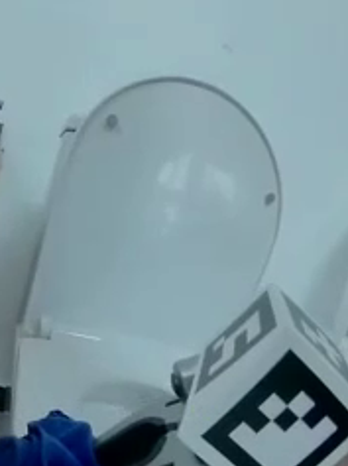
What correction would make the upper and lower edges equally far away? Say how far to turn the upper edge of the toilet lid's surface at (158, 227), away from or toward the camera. turn it 6° away from the camera
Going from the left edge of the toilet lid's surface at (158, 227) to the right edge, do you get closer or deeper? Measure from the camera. deeper
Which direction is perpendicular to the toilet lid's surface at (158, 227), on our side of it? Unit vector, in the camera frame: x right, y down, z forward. x=0.45, y=0.13, z=-0.88
